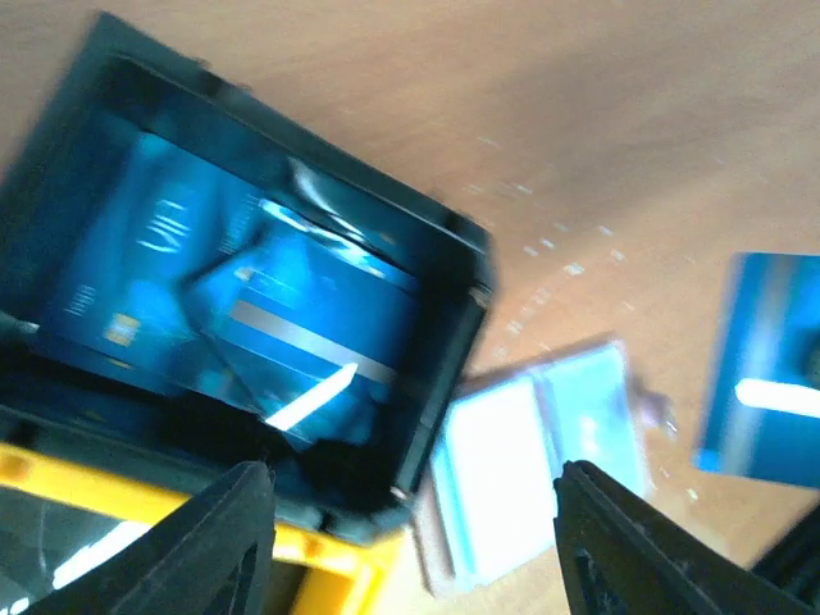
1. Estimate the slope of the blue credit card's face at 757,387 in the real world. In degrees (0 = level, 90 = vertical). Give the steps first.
Normal (right, down, forward): (-0.31, 0.22, -0.92)
Up: (0.39, -0.05, -0.92)
Result: 44 degrees.
